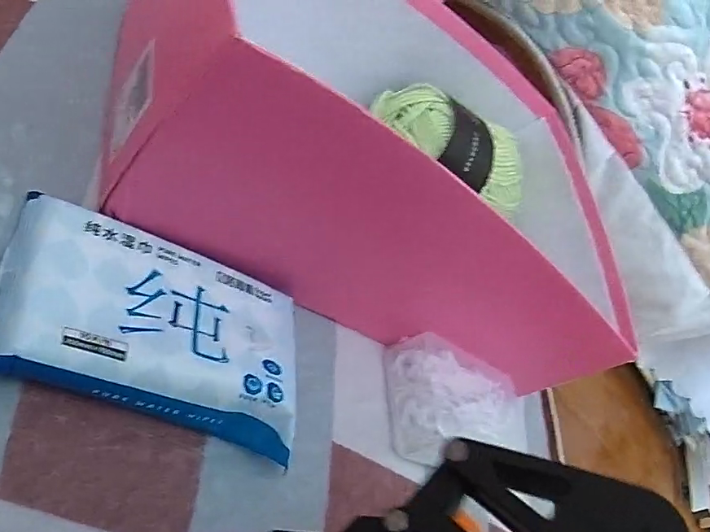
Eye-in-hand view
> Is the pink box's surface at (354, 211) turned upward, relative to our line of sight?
no
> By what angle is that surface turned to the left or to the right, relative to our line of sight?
to the right by 6°
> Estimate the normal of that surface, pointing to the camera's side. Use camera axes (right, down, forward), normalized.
[0.05, 0.81, -0.58]
